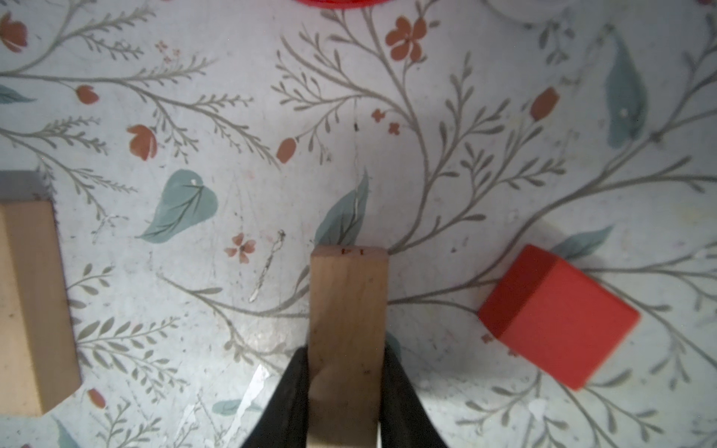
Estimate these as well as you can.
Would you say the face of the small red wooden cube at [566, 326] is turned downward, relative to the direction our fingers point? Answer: no
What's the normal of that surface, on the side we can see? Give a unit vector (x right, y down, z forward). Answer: [-0.04, 0.20, -0.98]
